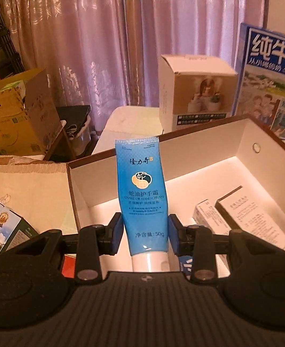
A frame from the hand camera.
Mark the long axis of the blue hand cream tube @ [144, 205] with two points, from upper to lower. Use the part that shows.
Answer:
[137, 137] and [150, 273]
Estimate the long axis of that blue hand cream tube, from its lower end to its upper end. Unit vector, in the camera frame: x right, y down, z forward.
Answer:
(-0.09, -0.88, 0.47)
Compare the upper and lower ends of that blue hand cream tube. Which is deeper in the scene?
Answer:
upper
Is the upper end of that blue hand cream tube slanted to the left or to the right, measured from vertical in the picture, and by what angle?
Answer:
6° left
